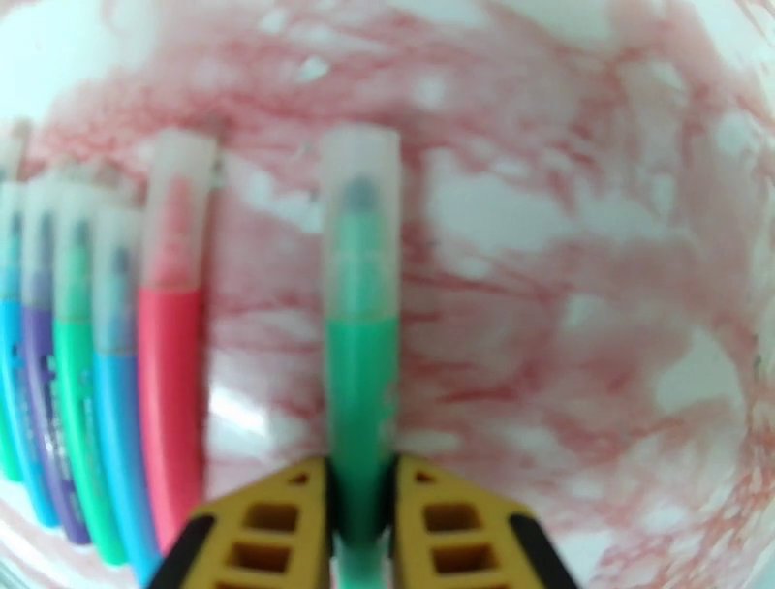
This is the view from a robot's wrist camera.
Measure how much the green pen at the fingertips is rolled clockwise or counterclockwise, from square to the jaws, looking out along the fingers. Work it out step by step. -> Ends: upper (364, 125); lower (359, 588)
Axis, lower to upper (right, down, forward): x=0.01, y=-1.00, z=-0.07
Fingers: x=-0.05, y=-0.49, z=0.87
Result: clockwise by 1°
